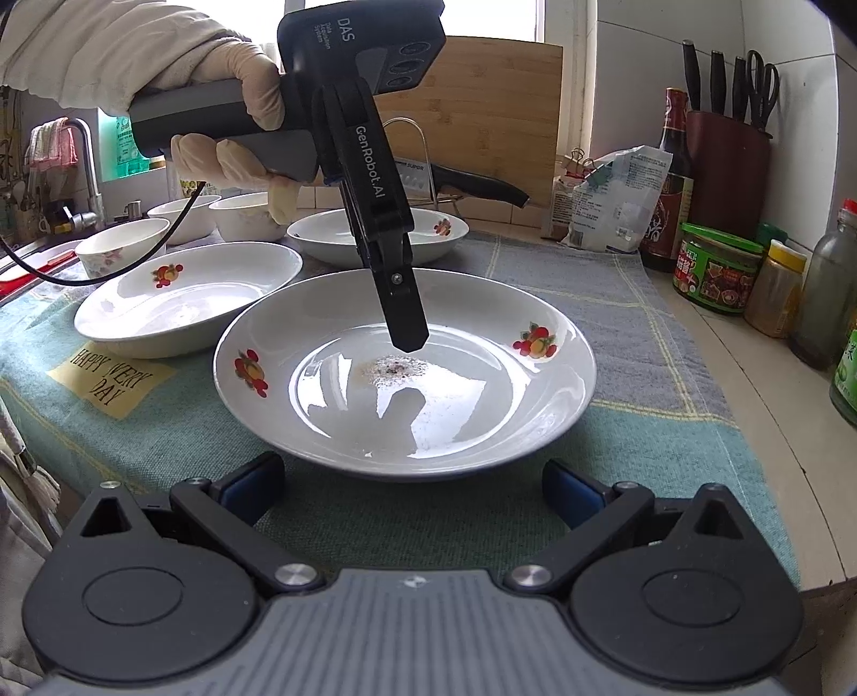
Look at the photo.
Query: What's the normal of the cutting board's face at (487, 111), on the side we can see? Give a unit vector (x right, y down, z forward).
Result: [-0.21, 0.17, -0.96]
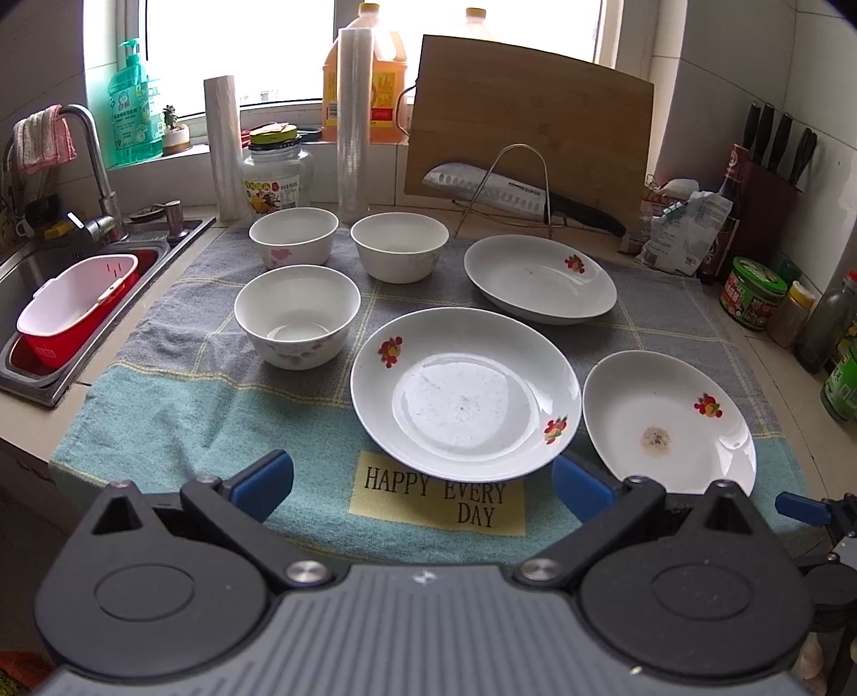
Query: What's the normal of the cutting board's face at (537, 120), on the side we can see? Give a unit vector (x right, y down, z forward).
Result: [-0.05, 0.38, -0.93]
